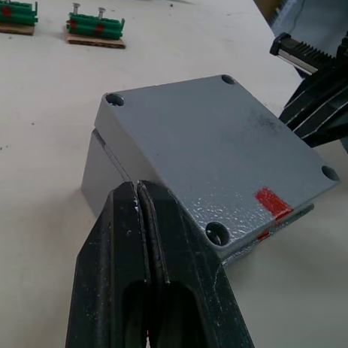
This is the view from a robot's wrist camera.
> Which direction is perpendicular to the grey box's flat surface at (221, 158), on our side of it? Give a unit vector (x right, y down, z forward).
x=0.39, y=-0.58, z=-0.72
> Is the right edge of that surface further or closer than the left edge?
Further.
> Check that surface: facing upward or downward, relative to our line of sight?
Up.
